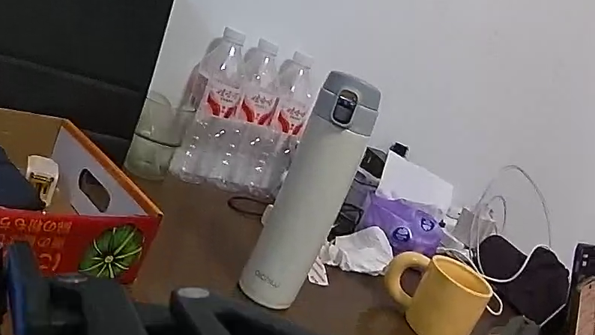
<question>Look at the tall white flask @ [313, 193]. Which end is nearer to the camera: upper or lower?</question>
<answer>Upper</answer>
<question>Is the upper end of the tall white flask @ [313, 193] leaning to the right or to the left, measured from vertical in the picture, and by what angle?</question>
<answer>Right by 23 deg</answer>
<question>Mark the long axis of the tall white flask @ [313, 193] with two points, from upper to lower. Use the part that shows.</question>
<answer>[356, 77] and [260, 304]</answer>
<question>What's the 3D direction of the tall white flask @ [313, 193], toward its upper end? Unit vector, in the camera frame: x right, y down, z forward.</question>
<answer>[0.37, -0.90, -0.23]</answer>
